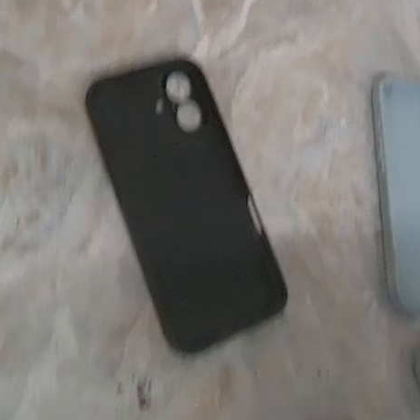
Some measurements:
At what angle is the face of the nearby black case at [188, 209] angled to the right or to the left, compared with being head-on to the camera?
Right by 21 degrees
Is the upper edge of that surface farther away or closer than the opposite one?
Farther away
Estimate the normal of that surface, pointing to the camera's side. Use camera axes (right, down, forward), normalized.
(0.37, -0.27, -0.89)
